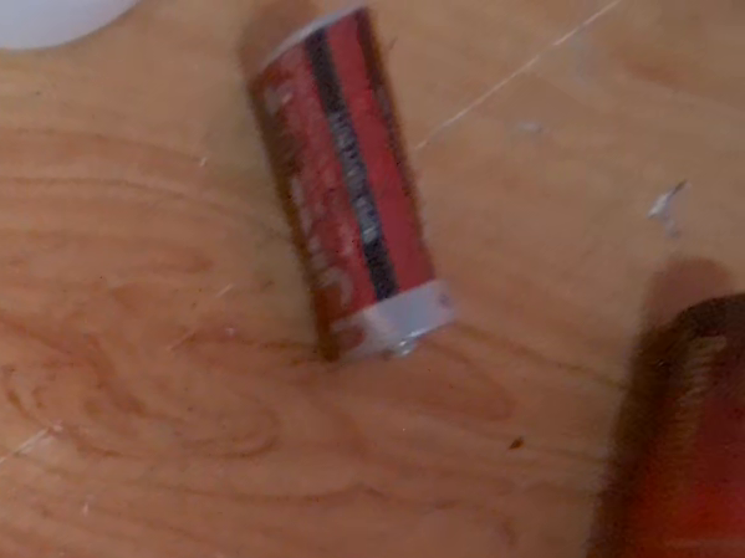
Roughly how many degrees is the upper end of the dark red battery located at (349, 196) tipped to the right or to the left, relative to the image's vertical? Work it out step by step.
Ends: upper (305, 26); lower (391, 357)
Result: 15° left.
